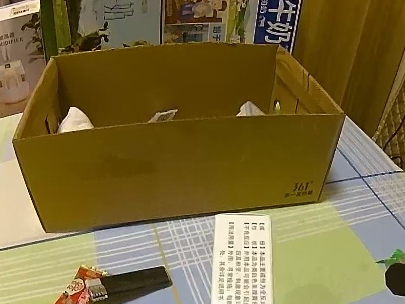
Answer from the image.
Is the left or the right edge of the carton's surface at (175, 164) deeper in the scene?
The right edge.

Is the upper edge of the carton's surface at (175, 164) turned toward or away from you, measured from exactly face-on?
Toward me.

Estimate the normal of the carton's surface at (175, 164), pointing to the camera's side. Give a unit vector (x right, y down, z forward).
(0.17, 0.60, -0.78)

